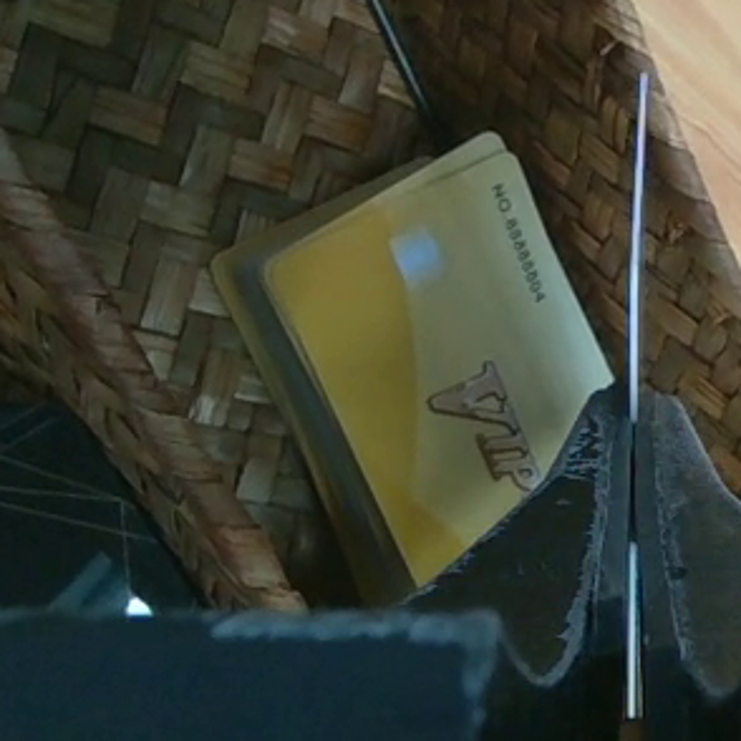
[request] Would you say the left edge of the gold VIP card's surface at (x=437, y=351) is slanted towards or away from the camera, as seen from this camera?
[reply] Towards
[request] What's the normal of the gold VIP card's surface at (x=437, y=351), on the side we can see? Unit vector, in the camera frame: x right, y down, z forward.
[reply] (0.44, 0.07, -0.89)
